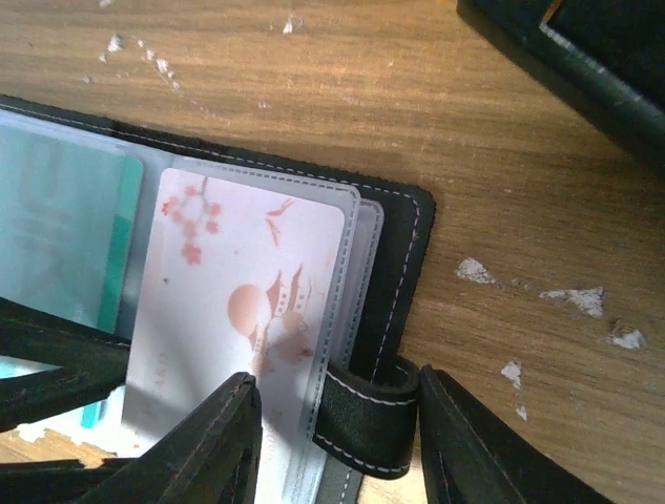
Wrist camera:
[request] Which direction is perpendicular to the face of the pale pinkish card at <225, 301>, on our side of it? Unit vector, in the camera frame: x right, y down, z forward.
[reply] (-0.38, 0.02, -0.92)
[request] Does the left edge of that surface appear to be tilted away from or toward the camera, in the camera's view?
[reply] away from the camera
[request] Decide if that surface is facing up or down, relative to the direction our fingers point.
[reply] up
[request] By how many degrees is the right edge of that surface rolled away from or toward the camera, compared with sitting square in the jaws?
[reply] toward the camera by 22°
